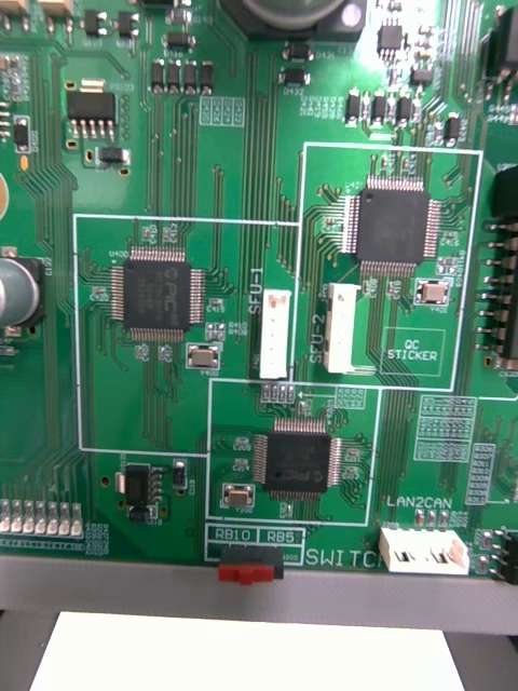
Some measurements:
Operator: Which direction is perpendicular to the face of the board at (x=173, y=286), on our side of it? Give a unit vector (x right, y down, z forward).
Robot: [-0.01, 0.17, -0.99]
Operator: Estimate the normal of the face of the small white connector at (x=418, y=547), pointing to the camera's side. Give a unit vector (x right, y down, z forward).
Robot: [0.04, -0.78, -0.63]
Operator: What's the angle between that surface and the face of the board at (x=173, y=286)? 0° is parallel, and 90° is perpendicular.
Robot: 61 deg.
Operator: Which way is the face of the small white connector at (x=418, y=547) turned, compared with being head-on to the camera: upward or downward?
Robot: Up.
